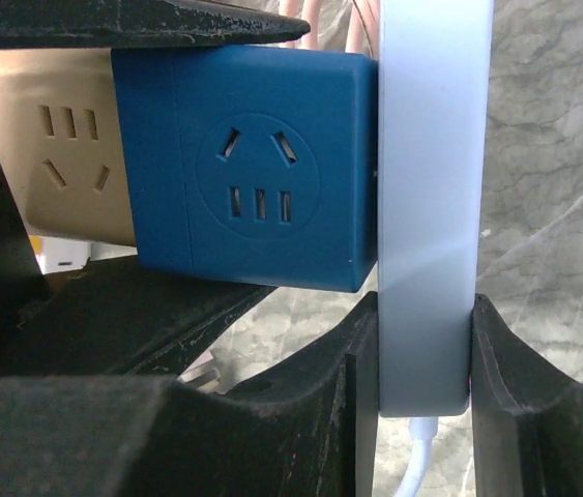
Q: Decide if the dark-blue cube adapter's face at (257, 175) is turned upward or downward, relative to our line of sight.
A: down
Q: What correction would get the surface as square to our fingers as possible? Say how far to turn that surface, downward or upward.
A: turn it down by 33°
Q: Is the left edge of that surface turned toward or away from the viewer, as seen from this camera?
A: away
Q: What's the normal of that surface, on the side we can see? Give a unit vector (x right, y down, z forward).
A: (-0.37, 0.29, -0.88)
